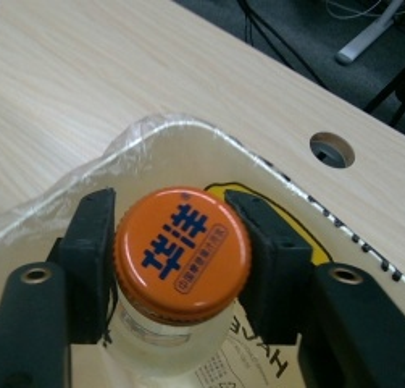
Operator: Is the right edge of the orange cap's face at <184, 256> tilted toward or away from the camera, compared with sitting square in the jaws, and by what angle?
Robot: 0°
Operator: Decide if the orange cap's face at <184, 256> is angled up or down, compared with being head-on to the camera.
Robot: Up
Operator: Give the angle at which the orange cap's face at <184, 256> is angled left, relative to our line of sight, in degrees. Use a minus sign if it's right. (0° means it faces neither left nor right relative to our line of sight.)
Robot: -8
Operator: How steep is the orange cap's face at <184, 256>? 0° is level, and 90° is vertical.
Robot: 9°
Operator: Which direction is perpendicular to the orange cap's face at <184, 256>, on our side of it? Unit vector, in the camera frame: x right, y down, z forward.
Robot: x=0.17, y=-0.40, z=-0.90
